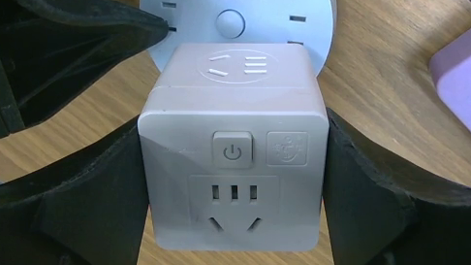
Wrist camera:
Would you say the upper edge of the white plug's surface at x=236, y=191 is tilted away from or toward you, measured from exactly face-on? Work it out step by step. Normal (right, down, forward): x=-0.05, y=0.51, z=-0.86
Result: Toward.
